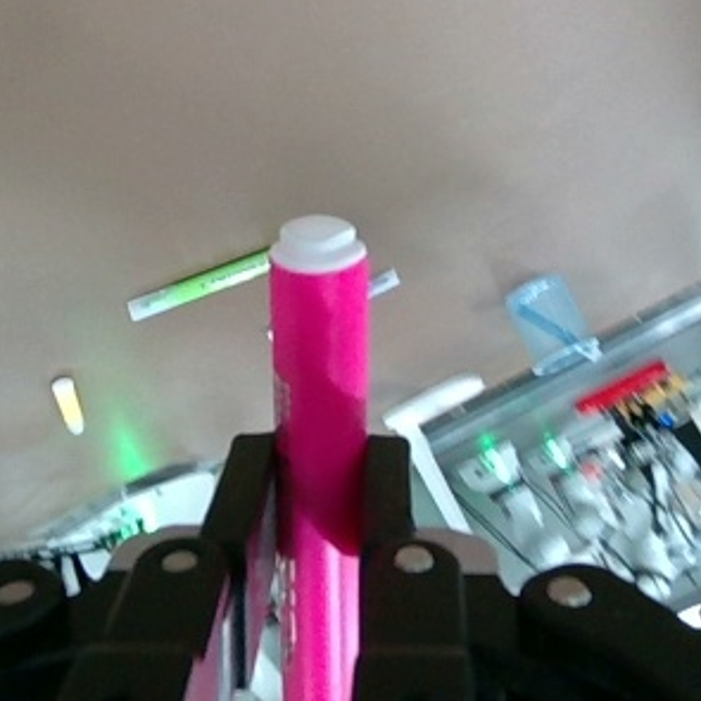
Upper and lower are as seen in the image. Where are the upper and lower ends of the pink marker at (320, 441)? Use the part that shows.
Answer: (321, 217) and (320, 700)
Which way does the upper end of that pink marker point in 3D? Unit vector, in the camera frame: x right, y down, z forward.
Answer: [0.01, -0.87, -0.49]
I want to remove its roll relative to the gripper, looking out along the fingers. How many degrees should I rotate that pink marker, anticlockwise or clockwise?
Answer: Turn it anticlockwise by 2 degrees
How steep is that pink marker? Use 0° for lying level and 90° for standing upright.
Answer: 42 degrees
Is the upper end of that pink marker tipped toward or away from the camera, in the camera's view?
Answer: Toward
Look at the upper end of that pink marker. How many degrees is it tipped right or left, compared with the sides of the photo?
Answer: 0 degrees
